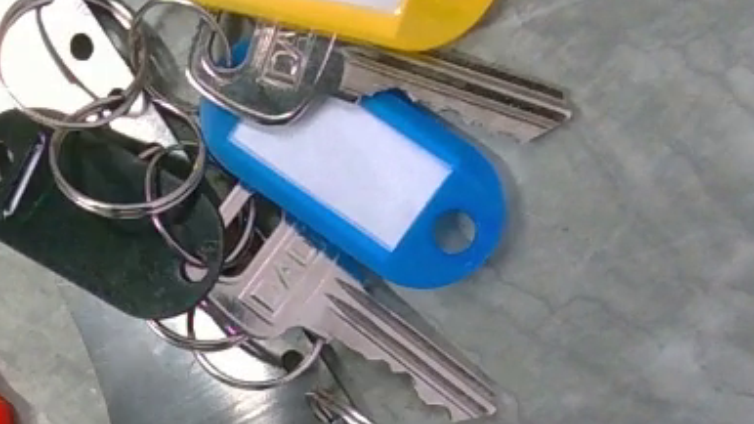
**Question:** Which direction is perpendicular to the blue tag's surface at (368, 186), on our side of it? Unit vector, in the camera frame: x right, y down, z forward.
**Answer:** (-0.12, 0.06, -0.99)

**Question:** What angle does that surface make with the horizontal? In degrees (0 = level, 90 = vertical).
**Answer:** 7 deg

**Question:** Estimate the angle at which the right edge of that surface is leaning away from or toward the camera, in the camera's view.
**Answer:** 7 deg toward

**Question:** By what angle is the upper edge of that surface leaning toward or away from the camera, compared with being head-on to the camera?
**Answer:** 2 deg toward

